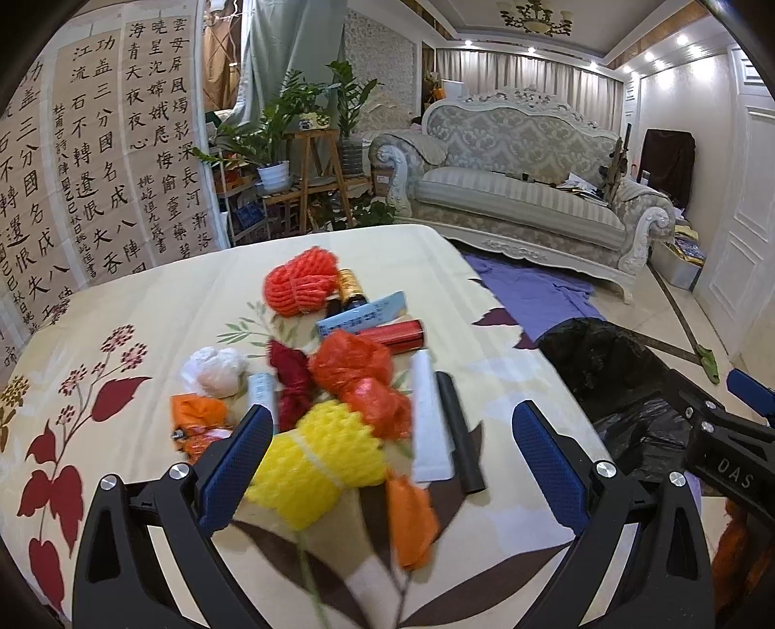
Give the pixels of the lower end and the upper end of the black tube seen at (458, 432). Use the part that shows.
(475, 493) and (440, 370)

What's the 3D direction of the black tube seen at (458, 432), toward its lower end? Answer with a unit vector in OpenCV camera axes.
(0.12, 0.65, -0.75)

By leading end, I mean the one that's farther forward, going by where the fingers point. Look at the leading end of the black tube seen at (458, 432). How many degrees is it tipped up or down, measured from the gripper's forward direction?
Up by 28°

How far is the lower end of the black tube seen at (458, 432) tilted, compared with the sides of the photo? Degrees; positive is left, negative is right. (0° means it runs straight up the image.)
-16

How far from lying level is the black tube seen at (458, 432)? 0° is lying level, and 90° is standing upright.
4°

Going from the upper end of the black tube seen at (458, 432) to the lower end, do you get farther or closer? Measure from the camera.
Closer

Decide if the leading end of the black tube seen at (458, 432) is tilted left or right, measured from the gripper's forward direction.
Left

